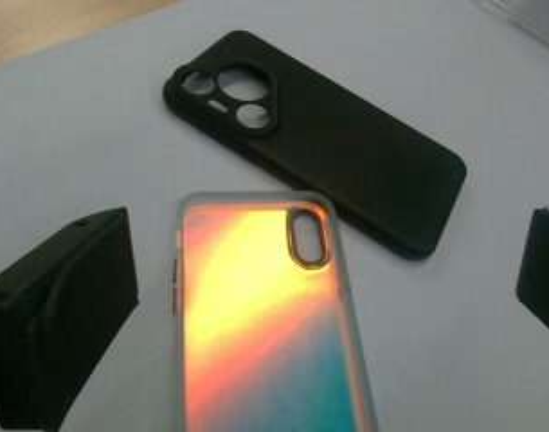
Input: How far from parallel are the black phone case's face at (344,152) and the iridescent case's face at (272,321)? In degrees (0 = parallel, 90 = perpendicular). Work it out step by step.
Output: Normal (right, down, forward): [0.18, -0.47, -0.87]
Other normal: [0.17, -0.46, -0.87]
Result: 1 deg
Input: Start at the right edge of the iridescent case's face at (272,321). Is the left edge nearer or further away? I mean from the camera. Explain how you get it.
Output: Normal (right, down, forward): [0.17, -0.46, -0.87]
Result: nearer
